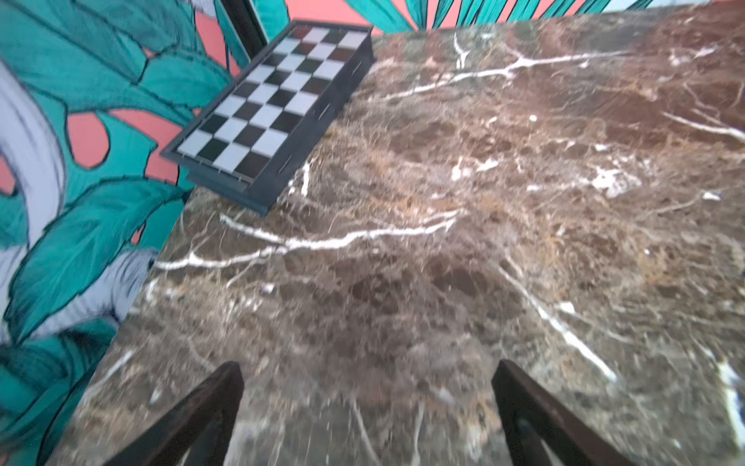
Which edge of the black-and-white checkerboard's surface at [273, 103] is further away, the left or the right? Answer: left
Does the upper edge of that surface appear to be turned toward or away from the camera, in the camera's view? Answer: away
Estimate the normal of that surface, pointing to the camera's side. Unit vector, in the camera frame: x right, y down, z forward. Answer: [-0.14, -0.46, -0.88]
